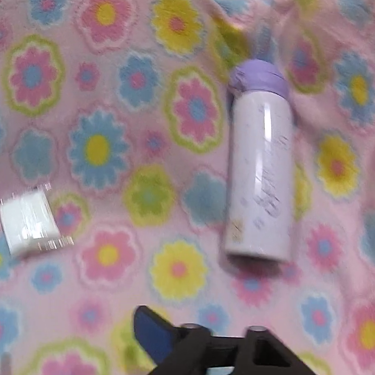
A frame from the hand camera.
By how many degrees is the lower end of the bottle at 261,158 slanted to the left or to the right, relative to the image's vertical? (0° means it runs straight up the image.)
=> to the left by 1 degree
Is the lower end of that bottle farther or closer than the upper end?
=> closer
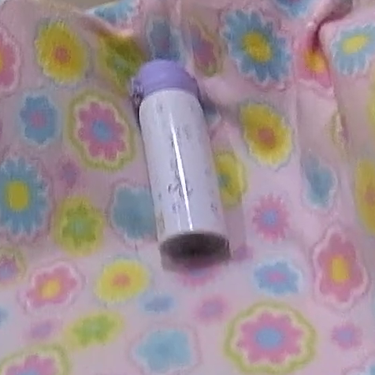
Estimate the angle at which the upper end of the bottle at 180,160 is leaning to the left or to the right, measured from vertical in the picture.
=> to the left by 10 degrees
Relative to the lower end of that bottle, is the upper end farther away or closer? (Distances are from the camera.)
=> farther away
